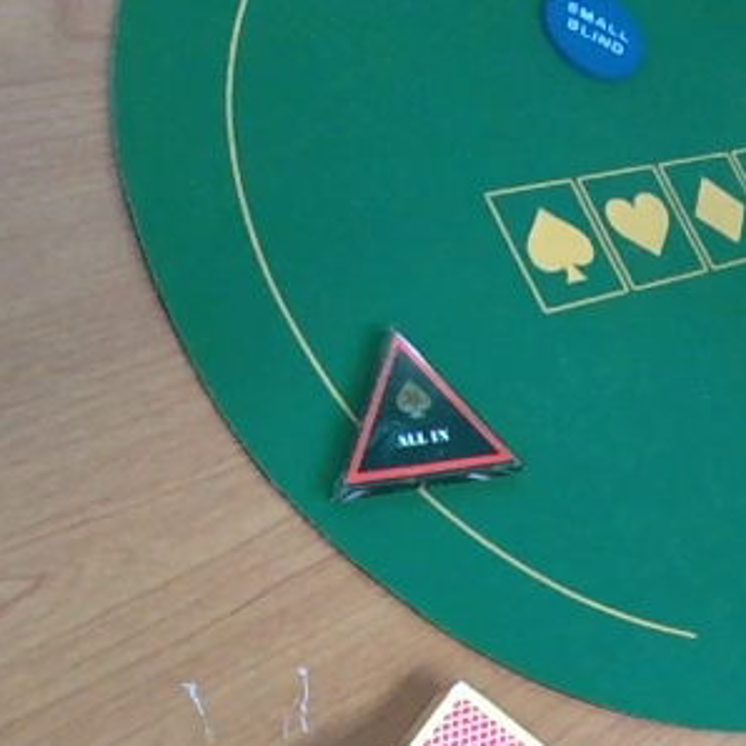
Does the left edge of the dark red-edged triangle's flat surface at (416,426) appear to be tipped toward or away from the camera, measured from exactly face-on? Toward
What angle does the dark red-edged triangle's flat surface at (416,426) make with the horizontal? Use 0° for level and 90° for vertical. 1 degree
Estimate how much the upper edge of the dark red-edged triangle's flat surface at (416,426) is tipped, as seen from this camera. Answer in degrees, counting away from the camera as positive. 24
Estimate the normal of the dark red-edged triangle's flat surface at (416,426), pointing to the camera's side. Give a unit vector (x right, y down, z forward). [0.22, -0.43, -0.87]
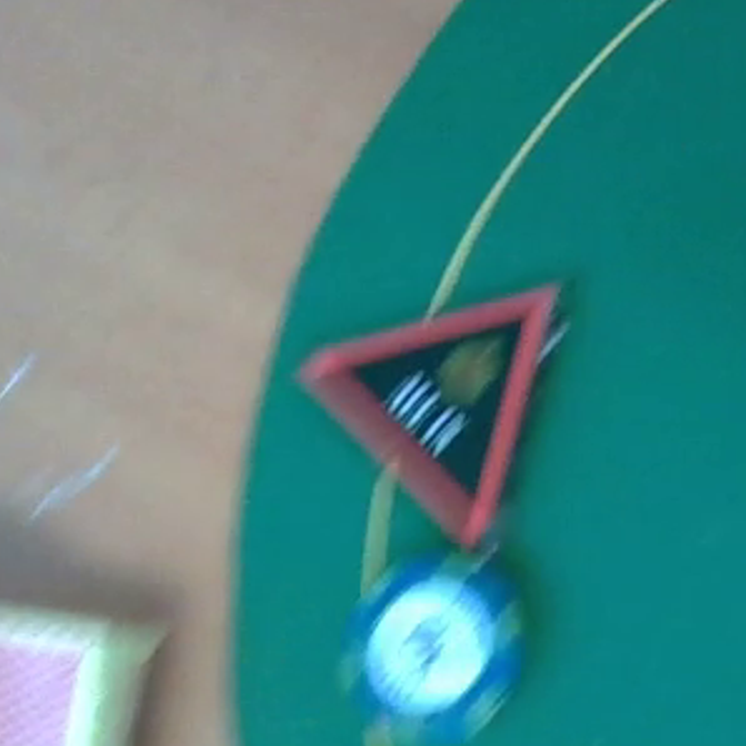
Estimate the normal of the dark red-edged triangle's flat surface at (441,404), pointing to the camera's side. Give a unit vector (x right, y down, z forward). [-0.38, -0.22, -0.90]
